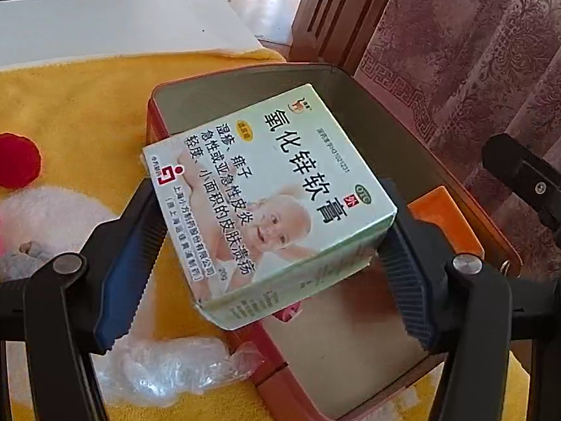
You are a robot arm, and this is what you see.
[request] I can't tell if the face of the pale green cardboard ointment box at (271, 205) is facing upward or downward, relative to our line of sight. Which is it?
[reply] up
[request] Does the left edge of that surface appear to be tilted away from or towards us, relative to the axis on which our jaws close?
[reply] away
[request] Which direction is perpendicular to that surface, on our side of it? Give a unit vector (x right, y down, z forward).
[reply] [-0.13, -0.29, -0.95]
